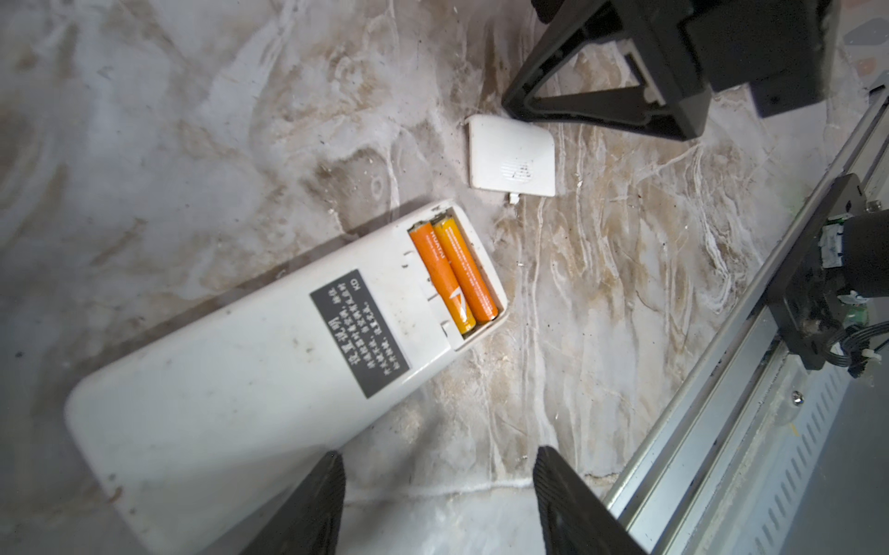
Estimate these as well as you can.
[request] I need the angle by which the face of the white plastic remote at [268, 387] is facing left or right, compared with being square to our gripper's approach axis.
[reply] 24° right.
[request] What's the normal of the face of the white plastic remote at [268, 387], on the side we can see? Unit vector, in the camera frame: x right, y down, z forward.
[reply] (0.37, -0.15, -0.92)
